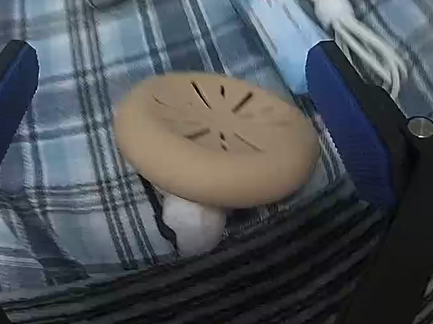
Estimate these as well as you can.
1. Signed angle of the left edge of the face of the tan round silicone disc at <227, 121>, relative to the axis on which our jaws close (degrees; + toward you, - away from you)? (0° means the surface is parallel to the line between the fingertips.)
1
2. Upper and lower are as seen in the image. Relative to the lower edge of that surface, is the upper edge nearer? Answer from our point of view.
No
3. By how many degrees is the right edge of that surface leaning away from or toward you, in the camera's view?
8° away
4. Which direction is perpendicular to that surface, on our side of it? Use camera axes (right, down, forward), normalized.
(0.08, -0.67, -0.73)
